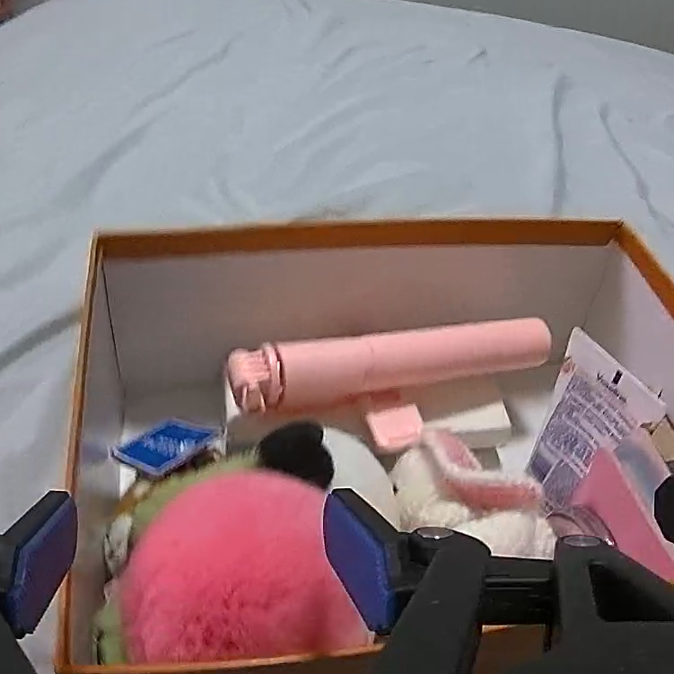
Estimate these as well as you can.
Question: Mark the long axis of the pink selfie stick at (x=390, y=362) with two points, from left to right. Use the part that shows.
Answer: (x=228, y=388) and (x=550, y=335)

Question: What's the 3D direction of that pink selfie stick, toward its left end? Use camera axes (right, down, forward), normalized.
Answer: x=-0.95, y=0.14, z=-0.28

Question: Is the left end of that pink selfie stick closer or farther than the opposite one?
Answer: closer

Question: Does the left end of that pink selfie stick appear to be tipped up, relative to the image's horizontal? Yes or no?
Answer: no

